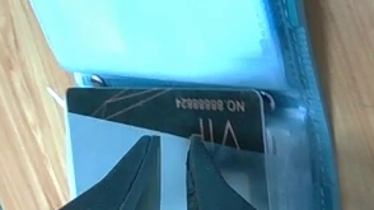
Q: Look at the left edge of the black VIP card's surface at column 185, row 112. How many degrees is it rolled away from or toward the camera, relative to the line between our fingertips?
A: 43 deg away
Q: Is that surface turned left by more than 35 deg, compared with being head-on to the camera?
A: yes
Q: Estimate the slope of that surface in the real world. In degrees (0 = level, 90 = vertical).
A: 12 deg
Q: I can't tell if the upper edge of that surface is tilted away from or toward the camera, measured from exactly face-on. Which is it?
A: toward
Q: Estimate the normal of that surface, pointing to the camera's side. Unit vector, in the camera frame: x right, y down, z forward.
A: x=-0.69, y=0.13, z=-0.72
